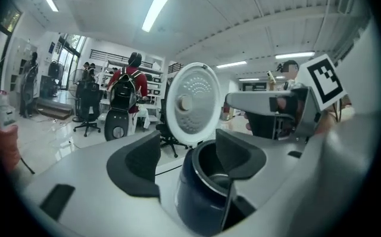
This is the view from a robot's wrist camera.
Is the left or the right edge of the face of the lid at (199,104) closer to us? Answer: Left.
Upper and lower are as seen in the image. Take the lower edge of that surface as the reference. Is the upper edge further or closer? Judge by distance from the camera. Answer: Closer.
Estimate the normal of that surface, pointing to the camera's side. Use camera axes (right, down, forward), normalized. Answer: (0.72, 0.22, -0.66)
